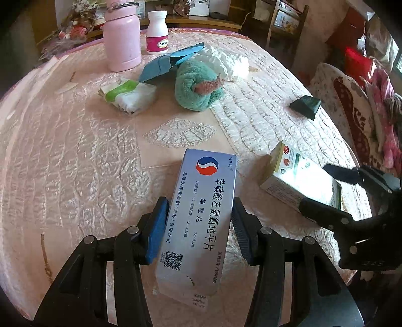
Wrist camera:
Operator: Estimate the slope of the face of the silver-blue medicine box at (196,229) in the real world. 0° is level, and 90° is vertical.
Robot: 9 deg
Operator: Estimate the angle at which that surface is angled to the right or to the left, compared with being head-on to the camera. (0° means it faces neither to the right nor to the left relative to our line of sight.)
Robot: left by 2 deg
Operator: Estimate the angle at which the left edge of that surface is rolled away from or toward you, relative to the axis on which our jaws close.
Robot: away by 2 deg
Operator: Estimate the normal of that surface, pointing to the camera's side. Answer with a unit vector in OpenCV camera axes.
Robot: [-0.02, -0.54, -0.84]
